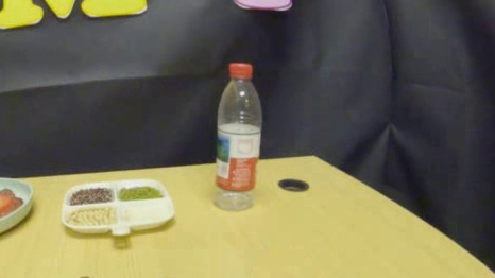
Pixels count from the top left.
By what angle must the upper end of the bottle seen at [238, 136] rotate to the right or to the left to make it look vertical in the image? turn it 4° to the left
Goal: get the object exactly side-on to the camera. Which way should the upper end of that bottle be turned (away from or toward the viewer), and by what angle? turn it 9° away from the viewer
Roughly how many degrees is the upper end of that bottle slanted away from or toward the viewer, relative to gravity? 5° away from the viewer
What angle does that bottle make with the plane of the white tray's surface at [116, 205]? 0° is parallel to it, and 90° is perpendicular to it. 84°
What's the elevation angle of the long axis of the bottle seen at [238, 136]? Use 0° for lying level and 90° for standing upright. 85°
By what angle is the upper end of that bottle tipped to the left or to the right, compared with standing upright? 2° to the right
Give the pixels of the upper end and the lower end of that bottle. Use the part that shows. [240, 62] and [230, 210]
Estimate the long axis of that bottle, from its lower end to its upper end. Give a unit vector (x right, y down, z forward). [0.08, -0.99, -0.15]
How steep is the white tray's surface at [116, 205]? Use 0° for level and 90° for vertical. 1°
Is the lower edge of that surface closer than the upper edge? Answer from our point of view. yes
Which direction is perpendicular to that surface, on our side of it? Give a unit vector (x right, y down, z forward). [0.06, -0.96, -0.26]
